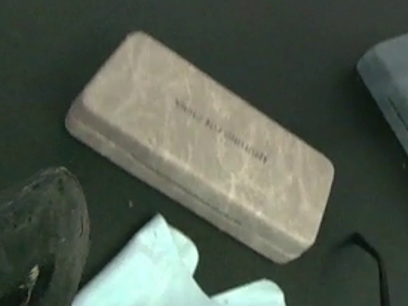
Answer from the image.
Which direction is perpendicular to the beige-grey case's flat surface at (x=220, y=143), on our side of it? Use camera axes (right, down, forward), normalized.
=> x=0.43, y=-0.39, z=-0.81
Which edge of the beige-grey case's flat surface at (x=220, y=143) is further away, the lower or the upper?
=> the upper edge
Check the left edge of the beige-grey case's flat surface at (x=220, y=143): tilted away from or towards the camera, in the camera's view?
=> towards the camera
